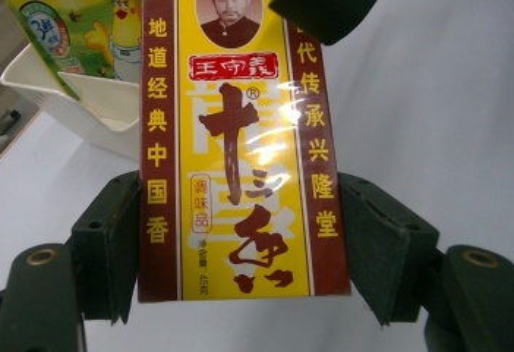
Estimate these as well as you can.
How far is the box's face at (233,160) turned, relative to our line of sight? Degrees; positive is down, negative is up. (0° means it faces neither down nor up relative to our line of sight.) -15
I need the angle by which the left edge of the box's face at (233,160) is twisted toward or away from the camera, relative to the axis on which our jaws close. 1 deg away from the camera
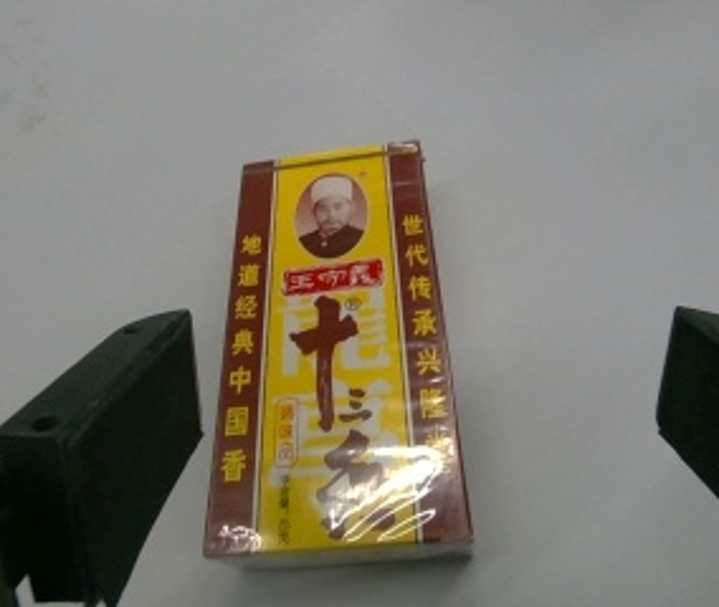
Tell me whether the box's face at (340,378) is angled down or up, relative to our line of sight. up
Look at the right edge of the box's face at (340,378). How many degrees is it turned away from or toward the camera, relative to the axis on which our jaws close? 7 deg toward the camera
